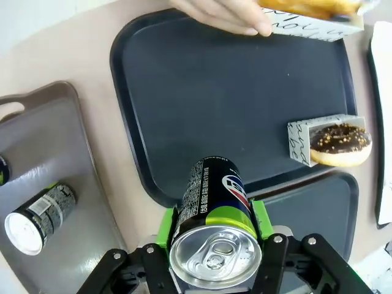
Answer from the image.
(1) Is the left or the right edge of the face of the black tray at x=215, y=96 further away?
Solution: right
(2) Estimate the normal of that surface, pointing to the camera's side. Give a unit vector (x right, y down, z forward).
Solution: [0.08, 0.20, -0.98]
